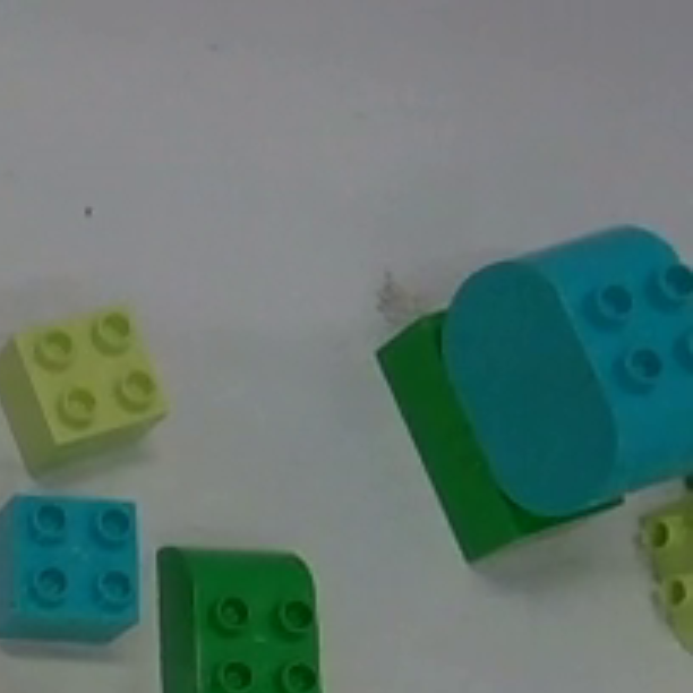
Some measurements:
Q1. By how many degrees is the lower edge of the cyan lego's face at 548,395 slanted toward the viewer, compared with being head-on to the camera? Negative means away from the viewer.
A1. -14

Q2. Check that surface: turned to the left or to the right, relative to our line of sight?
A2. left

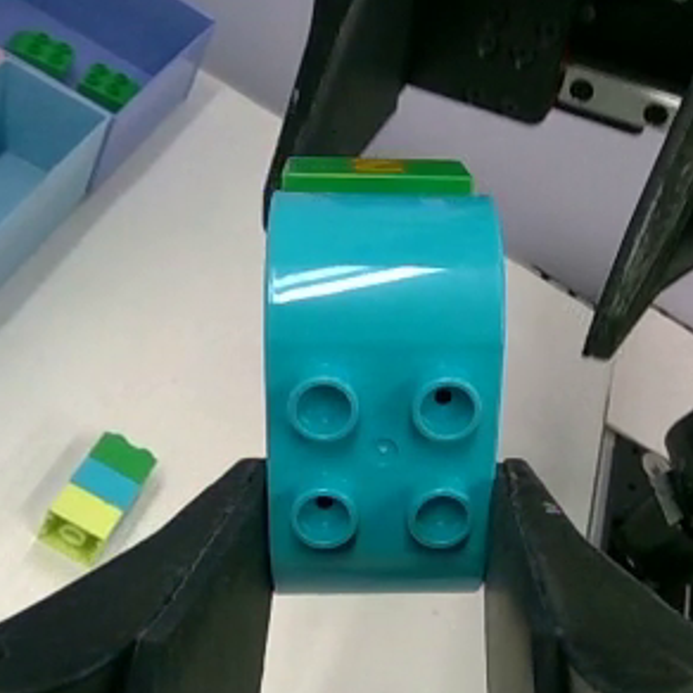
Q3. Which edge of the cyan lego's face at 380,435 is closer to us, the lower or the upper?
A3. upper

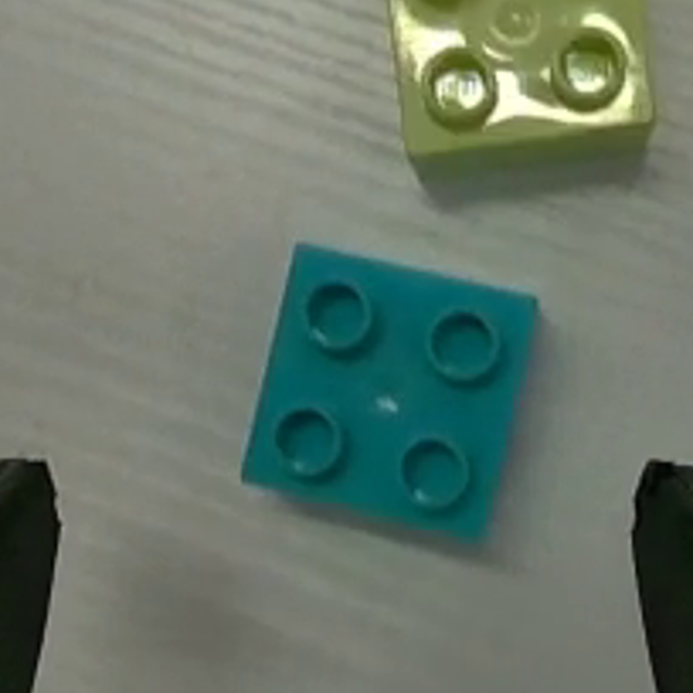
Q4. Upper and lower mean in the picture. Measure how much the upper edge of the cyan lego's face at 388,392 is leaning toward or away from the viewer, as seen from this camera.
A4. 2° toward

